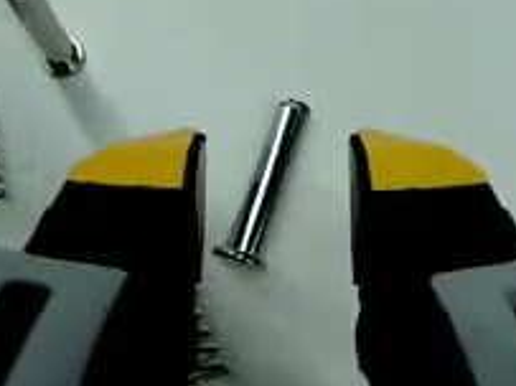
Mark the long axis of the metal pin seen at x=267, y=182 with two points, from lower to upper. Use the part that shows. x=236, y=262 and x=295, y=100
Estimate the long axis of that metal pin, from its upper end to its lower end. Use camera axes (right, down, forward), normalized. [-0.32, 0.91, -0.25]
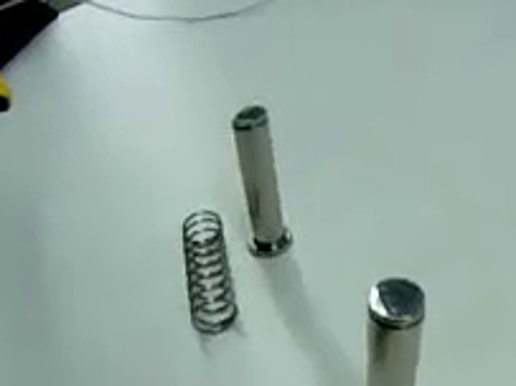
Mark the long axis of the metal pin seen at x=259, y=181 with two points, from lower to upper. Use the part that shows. x=273, y=255 and x=247, y=107
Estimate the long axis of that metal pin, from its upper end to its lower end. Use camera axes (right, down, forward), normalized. [0.16, 0.78, 0.60]
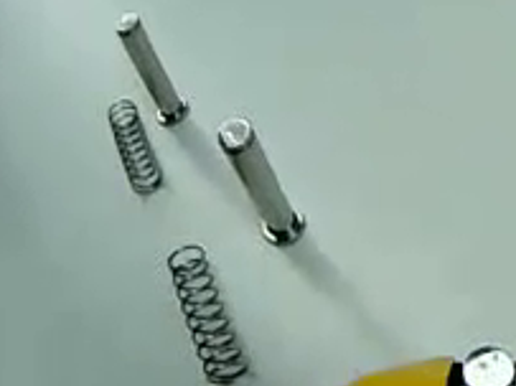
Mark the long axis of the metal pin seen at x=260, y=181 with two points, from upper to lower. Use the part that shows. x=230, y=120 and x=292, y=241
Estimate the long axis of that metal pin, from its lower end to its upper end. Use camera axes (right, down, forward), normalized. [-0.29, -0.53, -0.80]
